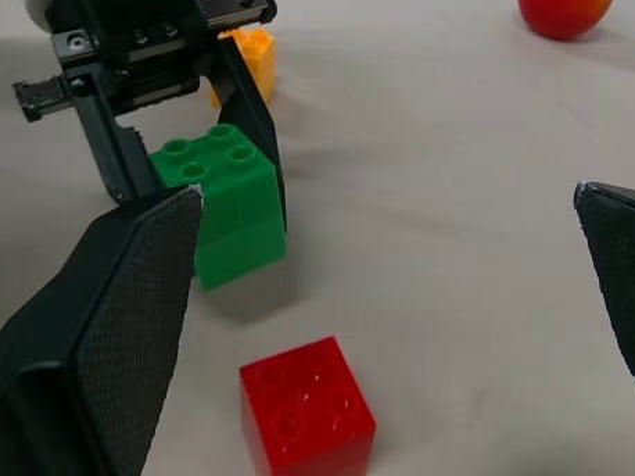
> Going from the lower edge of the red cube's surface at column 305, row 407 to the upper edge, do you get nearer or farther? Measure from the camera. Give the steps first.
Normal (right, down, forward): [0.06, -0.63, -0.77]
Result: Farther.
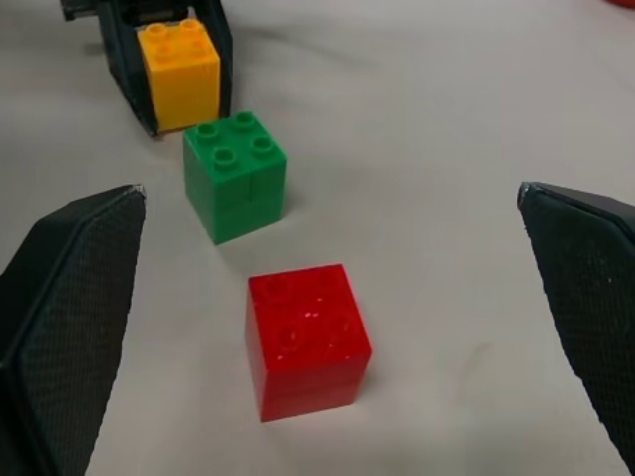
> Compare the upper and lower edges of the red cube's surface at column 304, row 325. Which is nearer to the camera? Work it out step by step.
Normal (right, down, forward): [0.12, -0.54, -0.83]
Result: The lower edge.
